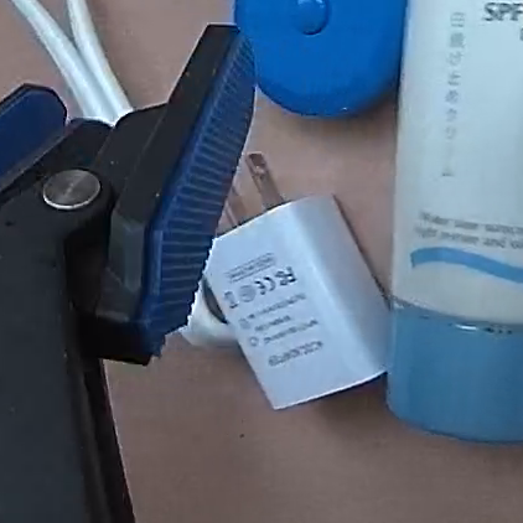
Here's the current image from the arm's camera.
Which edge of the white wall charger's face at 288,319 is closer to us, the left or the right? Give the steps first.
Normal (right, down, forward): x=-0.58, y=0.20, z=-0.79
Result: right
